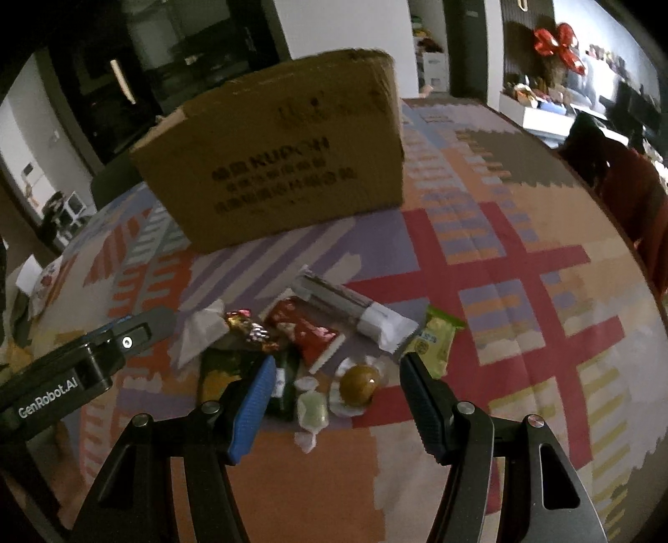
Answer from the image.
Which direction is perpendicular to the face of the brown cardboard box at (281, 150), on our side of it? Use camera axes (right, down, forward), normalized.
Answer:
x=0.10, y=0.80, z=-0.59
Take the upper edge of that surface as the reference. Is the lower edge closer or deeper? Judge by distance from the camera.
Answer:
deeper
